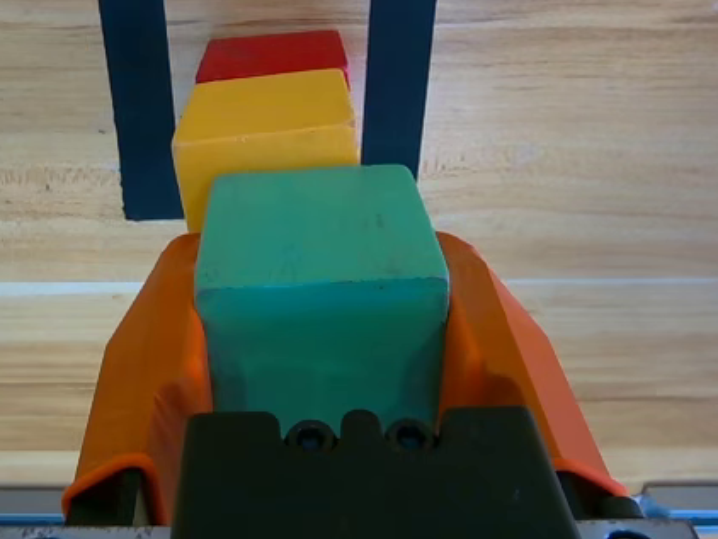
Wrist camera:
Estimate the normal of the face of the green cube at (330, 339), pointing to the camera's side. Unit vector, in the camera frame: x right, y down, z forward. [0.08, 0.57, -0.82]
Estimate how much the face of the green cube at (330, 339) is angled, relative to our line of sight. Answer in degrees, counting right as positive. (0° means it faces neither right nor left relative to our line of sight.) 3
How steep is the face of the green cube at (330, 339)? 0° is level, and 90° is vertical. 2°
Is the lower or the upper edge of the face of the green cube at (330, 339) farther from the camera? the lower edge
